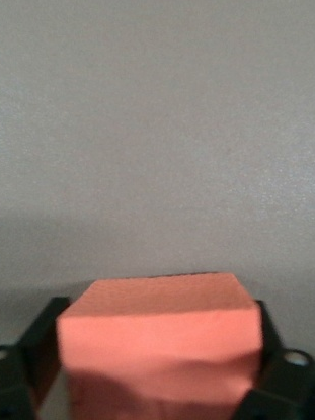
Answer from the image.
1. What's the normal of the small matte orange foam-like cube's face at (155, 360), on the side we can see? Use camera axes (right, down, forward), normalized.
[-0.06, 0.07, -1.00]
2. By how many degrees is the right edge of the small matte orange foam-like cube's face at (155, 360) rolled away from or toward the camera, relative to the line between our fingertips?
0 degrees
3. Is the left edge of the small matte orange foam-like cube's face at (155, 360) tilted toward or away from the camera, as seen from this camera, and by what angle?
away from the camera by 4 degrees
